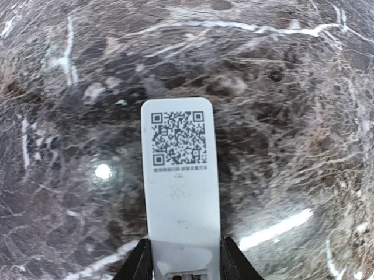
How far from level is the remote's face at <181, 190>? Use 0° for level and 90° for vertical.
5 degrees.
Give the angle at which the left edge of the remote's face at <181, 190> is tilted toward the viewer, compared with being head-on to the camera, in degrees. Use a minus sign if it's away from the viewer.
1
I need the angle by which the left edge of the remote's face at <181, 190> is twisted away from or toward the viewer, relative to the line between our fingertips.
Toward by 2 degrees.
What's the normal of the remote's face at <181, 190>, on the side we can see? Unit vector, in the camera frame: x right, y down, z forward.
x=0.05, y=-0.12, z=-0.99
